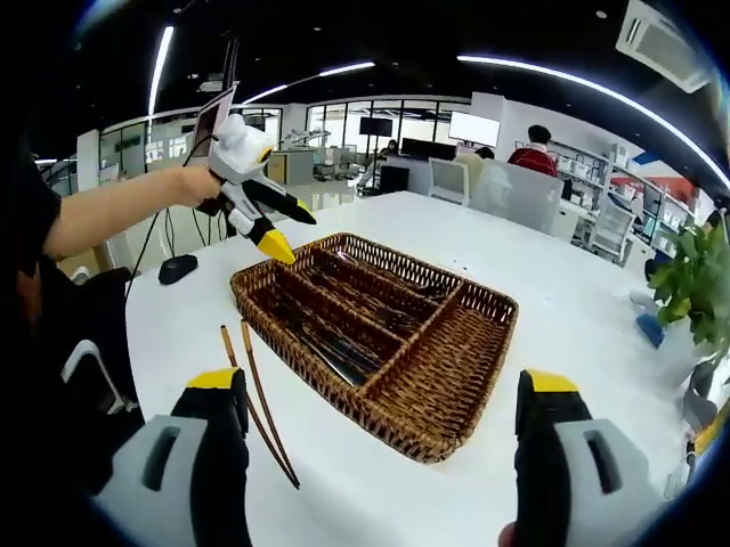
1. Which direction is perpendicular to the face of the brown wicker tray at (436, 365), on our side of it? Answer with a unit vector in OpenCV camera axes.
[0.06, -0.85, -0.53]
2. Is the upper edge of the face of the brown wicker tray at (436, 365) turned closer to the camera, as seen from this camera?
No.
